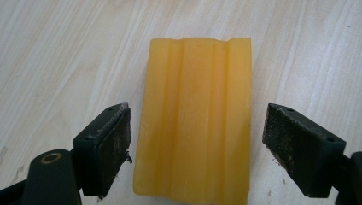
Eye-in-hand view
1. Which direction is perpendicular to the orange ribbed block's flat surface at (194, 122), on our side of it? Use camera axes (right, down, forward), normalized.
x=-0.14, y=-0.18, z=-0.97
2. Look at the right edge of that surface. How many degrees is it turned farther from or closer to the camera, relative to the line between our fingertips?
closer to the camera by 8 degrees
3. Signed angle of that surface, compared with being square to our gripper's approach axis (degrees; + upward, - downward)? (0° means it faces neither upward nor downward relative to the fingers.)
28
